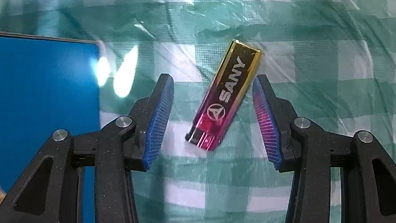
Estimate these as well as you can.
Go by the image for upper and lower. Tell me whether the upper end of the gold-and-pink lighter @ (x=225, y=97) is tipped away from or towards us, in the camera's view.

Towards

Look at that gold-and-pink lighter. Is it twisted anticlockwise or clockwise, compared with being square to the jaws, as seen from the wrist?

Clockwise

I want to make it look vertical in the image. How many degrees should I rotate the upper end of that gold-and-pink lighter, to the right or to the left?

Turn it 26° left

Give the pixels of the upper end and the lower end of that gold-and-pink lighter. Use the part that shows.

(x=249, y=45) and (x=199, y=147)

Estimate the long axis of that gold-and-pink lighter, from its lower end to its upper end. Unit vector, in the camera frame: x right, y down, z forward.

x=0.40, y=-0.85, z=-0.34

